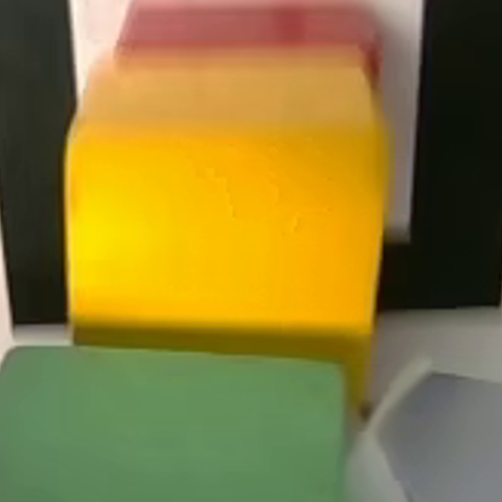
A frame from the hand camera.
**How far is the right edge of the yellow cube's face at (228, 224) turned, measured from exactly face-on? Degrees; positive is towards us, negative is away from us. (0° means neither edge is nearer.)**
1

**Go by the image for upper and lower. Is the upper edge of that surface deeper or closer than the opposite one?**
Closer

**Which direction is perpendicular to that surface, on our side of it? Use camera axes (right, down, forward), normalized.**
(-0.01, 0.31, -0.95)

